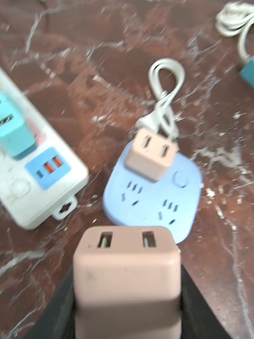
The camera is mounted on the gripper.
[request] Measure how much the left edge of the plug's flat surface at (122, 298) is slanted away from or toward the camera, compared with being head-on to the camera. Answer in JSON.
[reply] {"direction": "away", "degrees": 2}
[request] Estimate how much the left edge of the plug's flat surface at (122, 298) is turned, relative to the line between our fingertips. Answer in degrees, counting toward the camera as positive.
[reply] 0
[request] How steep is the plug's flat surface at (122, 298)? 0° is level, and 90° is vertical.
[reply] 33°
